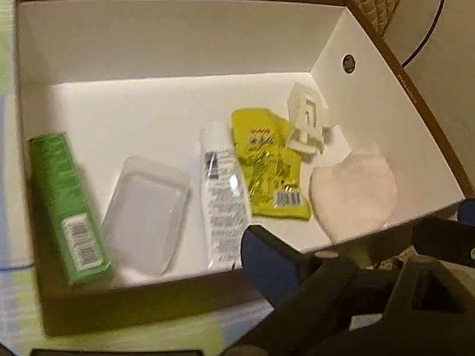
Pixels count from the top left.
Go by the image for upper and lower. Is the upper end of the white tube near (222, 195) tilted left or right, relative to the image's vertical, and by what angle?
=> 5° left
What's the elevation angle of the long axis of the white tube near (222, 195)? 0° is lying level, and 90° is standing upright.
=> 10°
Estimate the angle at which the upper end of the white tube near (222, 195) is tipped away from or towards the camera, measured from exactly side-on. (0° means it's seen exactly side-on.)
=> 18° away from the camera
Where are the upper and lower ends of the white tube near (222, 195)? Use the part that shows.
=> (214, 122) and (227, 269)
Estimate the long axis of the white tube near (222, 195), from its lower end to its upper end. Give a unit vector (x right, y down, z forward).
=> (-0.11, -0.93, 0.34)
